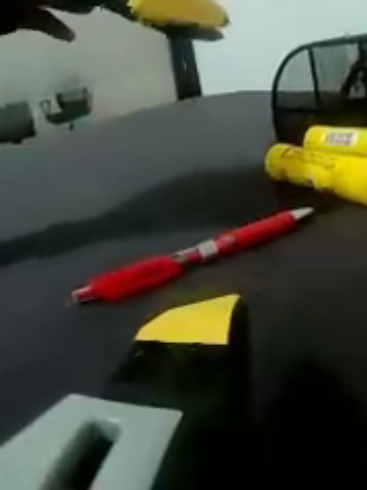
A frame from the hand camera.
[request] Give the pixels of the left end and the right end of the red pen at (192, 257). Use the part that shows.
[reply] (71, 299) and (312, 210)
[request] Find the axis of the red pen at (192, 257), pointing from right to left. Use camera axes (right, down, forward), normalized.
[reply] [-0.92, 0.34, -0.20]
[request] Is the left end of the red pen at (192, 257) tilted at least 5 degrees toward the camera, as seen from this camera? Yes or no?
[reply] Yes.
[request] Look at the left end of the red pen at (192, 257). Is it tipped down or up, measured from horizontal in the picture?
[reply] Down.
